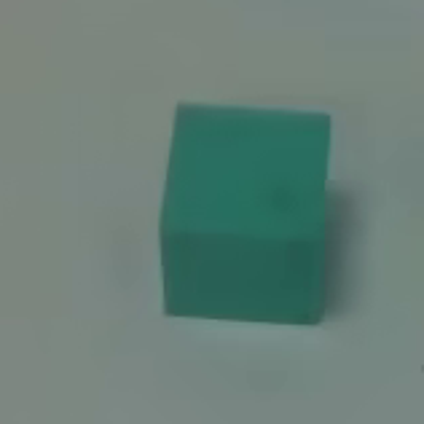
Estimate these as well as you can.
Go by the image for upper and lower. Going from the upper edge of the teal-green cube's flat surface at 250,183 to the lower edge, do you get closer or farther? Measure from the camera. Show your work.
Normal (right, down, forward): x=0.00, y=-0.55, z=-0.83
Result: closer
